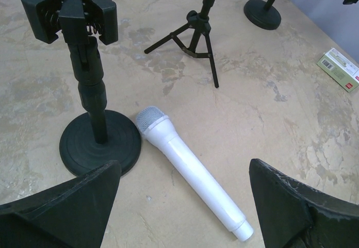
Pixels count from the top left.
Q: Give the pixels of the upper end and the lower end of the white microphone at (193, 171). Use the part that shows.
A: (142, 110) and (249, 237)
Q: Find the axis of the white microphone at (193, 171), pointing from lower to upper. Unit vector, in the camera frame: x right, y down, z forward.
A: [-0.64, -0.75, 0.17]
